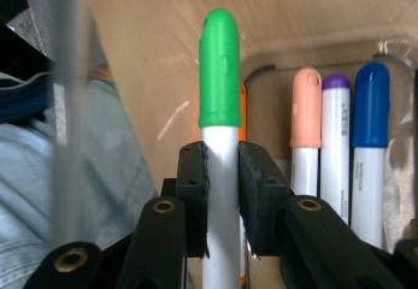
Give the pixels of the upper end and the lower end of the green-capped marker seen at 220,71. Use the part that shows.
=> 220,9 and 221,127
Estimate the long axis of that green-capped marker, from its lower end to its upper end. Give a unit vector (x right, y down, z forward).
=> [-0.01, -1.00, 0.06]
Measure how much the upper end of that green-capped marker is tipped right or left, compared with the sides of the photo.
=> Left by 1°.
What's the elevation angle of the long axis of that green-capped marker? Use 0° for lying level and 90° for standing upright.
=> 1°.
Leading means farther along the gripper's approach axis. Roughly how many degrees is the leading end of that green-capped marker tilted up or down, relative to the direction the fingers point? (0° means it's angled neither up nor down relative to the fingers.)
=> Up by 69°.
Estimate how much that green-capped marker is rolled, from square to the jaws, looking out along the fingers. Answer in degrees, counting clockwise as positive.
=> -1
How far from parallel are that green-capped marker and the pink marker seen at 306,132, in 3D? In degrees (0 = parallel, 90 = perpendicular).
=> 4°.
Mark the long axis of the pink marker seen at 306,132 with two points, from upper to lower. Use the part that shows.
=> 308,67 and 303,195
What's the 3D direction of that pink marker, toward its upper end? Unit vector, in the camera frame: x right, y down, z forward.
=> [0.04, -1.00, 0.00]
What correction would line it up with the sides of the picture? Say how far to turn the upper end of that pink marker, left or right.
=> Turn it left by 2°.
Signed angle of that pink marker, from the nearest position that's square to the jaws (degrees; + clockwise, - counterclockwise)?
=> 2
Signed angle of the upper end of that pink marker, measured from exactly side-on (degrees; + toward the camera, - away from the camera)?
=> -4
